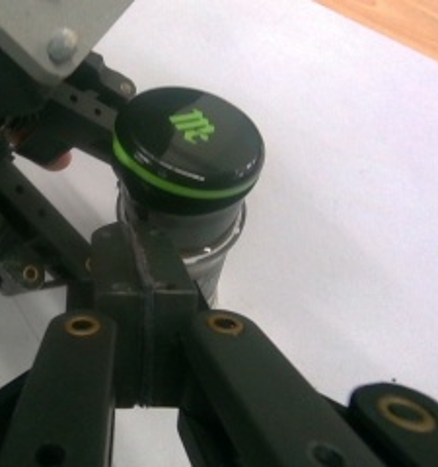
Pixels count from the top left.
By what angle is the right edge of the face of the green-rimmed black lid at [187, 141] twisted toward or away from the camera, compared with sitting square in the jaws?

1° away

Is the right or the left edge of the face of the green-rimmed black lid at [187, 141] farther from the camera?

right

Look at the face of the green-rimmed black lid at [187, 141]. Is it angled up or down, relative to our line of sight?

up

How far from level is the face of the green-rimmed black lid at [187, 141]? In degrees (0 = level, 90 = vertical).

8°

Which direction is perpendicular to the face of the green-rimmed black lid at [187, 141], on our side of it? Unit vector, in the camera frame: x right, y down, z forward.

x=0.27, y=-0.54, z=-0.80

